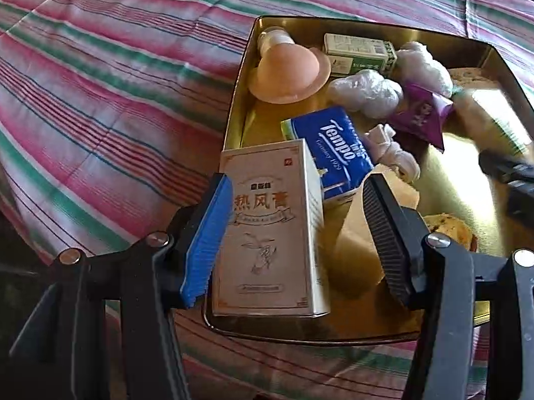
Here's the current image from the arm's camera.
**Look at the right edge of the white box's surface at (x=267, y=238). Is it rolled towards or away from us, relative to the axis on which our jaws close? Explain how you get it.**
Normal (right, down, forward): (-0.31, -0.33, -0.89)
Line between the fingertips: (1.00, 0.02, -0.08)
Result: towards

